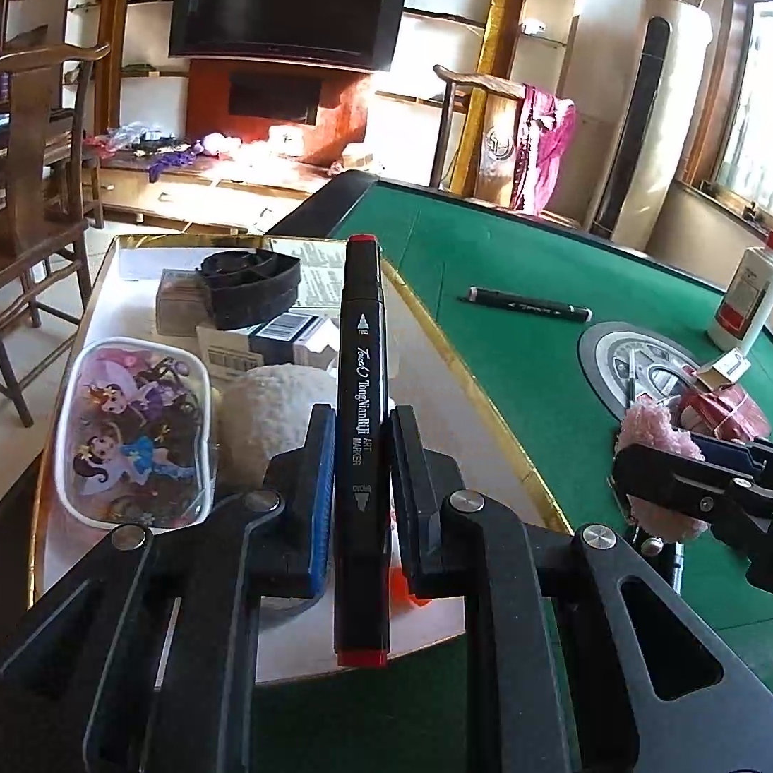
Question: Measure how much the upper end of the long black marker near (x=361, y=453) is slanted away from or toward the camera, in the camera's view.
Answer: 24 deg away from the camera

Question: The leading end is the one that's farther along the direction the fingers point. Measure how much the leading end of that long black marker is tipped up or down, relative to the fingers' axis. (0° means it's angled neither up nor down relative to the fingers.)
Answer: 39 deg up

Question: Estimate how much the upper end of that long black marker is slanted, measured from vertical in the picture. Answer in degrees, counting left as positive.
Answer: 0

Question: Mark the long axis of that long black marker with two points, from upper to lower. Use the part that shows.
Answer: (x=361, y=235) and (x=360, y=667)

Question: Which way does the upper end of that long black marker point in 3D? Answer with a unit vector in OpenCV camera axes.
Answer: (-0.03, -0.89, 0.45)

